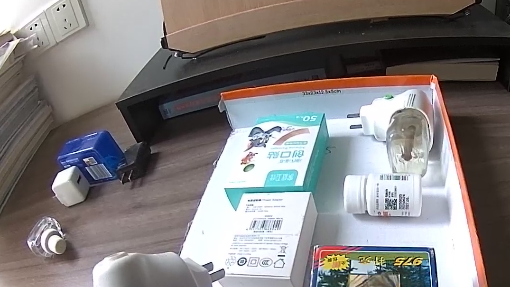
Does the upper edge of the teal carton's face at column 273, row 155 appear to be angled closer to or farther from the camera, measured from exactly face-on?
farther
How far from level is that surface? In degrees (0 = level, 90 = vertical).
0°
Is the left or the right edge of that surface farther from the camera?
left
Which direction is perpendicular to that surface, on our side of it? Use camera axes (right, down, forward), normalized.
x=-0.29, y=-0.78, z=-0.56
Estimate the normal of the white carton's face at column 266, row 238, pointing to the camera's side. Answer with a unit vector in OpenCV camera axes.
x=-0.31, y=-0.79, z=-0.54
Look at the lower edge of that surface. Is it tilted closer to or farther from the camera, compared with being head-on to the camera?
closer
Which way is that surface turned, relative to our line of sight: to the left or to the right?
left
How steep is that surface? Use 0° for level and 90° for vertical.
1°
